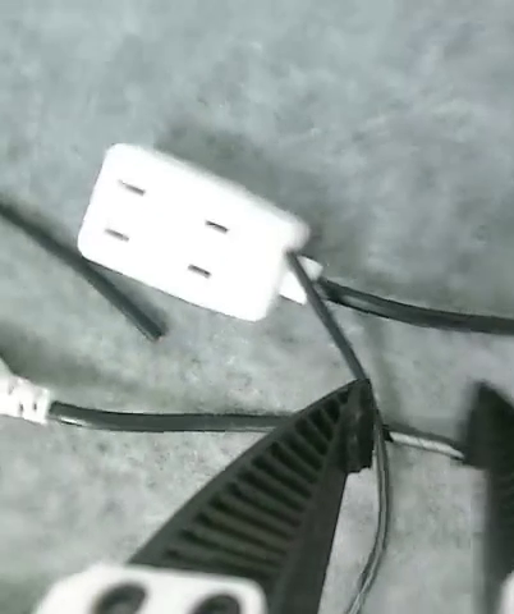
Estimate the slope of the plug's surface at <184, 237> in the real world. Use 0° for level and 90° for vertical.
5 deg
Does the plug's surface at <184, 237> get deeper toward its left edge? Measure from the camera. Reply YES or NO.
YES
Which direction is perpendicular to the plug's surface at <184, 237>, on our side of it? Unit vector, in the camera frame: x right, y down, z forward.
x=-0.22, y=0.19, z=-0.96
